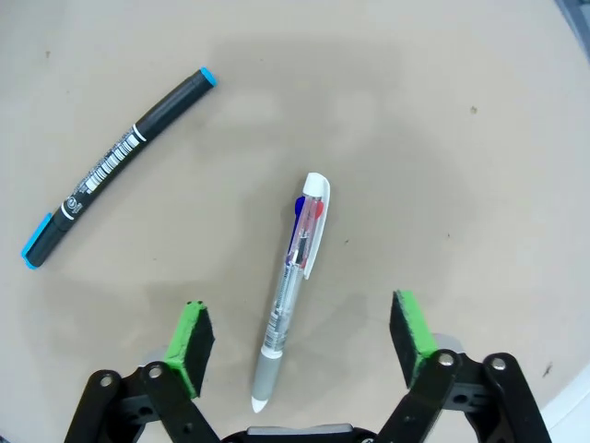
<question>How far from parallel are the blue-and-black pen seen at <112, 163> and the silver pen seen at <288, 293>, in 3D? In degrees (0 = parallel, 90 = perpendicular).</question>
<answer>40°</answer>
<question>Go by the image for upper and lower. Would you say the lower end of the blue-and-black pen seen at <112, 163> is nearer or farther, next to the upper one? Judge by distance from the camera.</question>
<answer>farther</answer>
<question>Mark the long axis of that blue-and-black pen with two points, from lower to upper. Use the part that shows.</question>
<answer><27, 265> and <211, 74></answer>
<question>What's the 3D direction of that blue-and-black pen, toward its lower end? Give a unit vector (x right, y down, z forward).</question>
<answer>(-0.80, 0.59, 0.12)</answer>
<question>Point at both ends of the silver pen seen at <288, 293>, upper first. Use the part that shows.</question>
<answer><321, 174> and <253, 412></answer>
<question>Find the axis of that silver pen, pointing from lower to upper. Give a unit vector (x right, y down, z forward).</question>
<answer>(0.24, -0.92, -0.31)</answer>
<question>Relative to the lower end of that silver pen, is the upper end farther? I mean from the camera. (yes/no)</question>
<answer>no</answer>
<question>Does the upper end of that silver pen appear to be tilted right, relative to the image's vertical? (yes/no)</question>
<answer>yes</answer>
